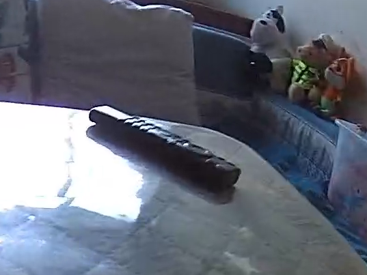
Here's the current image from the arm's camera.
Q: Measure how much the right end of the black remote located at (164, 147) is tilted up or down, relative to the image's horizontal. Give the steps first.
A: Ends: right (235, 186); left (89, 111)
Result: down by 27 degrees
